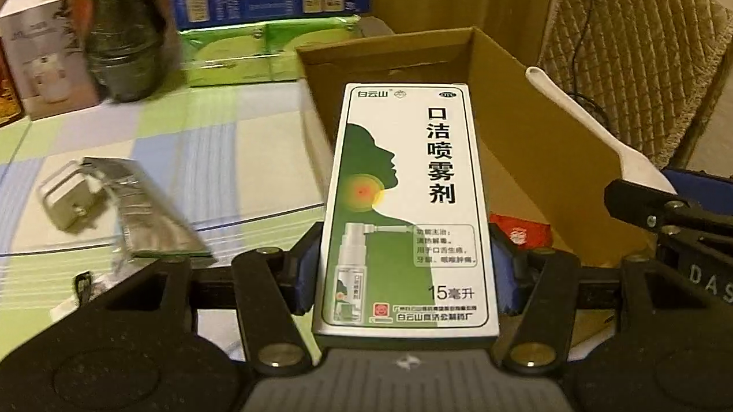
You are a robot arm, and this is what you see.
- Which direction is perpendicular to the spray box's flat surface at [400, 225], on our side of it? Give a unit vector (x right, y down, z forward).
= x=-0.06, y=-0.59, z=-0.80
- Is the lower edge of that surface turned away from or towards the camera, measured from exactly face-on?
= towards
